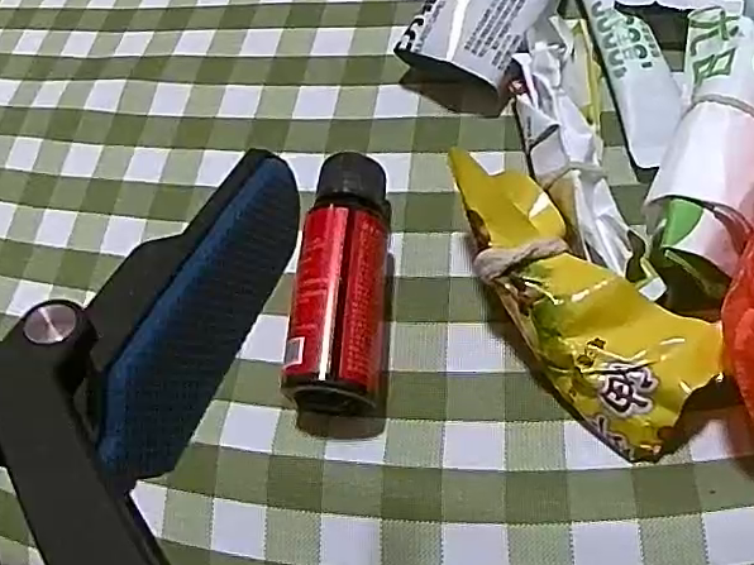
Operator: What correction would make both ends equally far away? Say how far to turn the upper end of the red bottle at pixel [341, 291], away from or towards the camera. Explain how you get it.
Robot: Ends: upper [358, 154]; lower [330, 427]
Axis, lower to upper (right, down, forward): (0.09, -0.89, 0.44)
Result: Turn it towards the camera by 26°
